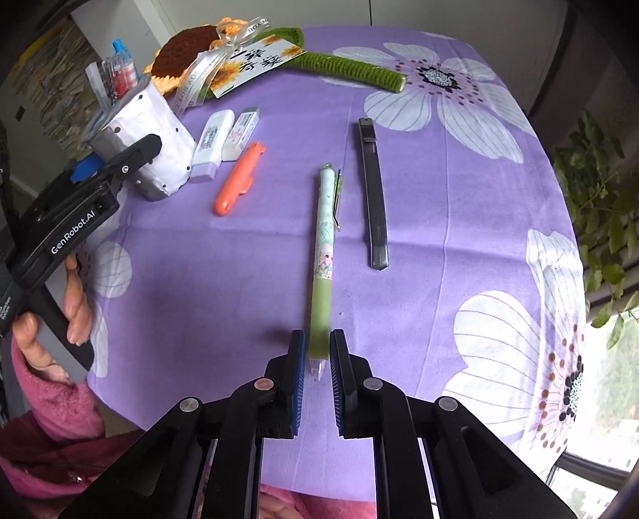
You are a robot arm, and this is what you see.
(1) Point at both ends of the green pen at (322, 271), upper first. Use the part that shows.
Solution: (328, 164) and (316, 378)
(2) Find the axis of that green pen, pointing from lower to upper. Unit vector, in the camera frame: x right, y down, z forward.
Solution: (0.06, -0.94, 0.33)
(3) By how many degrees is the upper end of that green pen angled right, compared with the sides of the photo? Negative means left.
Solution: 3
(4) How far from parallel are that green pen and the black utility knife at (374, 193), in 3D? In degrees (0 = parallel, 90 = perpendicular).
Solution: 3 deg
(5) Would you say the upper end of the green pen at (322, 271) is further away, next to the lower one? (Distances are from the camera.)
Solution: yes
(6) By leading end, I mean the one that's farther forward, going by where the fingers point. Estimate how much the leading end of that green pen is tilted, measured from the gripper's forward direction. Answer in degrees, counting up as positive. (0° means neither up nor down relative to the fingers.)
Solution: 59
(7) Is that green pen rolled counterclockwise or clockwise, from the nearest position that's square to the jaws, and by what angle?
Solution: clockwise by 4 deg
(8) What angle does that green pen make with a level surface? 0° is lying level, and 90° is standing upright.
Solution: 0 deg
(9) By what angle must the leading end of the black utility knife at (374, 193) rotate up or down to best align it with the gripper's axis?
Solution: turn it down by 61 deg
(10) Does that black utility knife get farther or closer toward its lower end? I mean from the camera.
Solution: closer
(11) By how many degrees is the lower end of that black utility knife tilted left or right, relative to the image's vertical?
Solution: right by 5 deg
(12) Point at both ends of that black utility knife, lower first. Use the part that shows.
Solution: (379, 270) and (365, 117)
